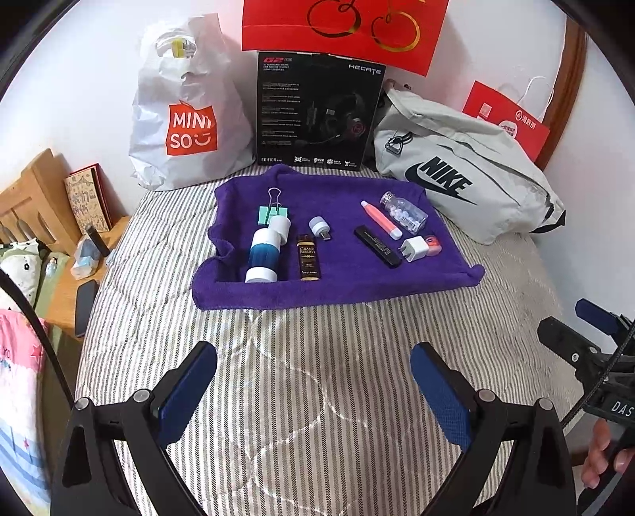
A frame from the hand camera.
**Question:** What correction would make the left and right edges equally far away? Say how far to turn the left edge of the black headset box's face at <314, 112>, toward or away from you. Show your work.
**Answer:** Normal (right, down, forward): x=0.07, y=0.79, z=-0.61
Result: turn it 4° away from me

